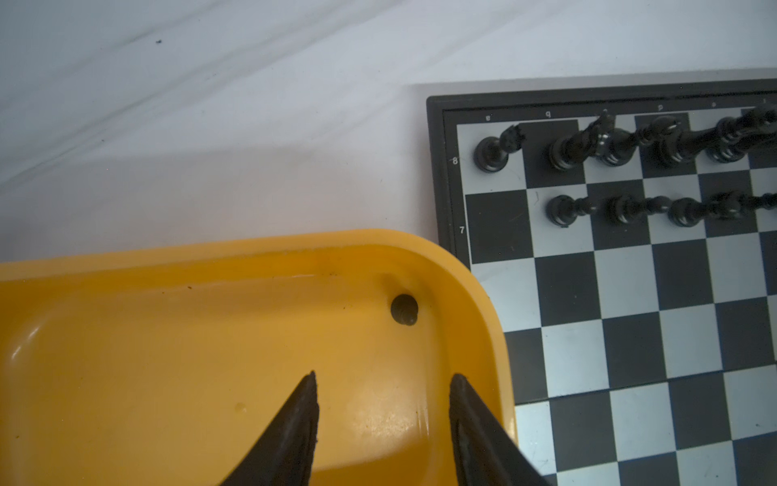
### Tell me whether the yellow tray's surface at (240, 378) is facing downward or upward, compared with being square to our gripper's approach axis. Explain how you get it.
Normal (right, down, forward): (0.09, -0.02, -1.00)
Fingers: (-0.02, -0.47, 0.88)
Result: Upward

